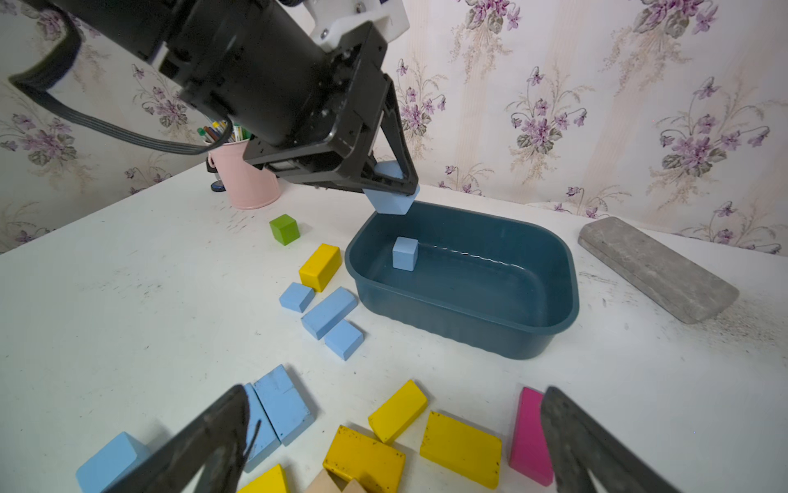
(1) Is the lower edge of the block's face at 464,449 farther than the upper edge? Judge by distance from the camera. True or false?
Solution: False.
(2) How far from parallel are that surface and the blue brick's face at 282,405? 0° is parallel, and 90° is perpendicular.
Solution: 3°.
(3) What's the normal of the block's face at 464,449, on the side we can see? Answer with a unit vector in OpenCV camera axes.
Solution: x=-0.02, y=-0.75, z=-0.66
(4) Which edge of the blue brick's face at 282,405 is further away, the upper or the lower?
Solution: Upper.
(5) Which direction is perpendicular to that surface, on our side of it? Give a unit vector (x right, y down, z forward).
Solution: x=-0.02, y=-0.78, z=-0.63
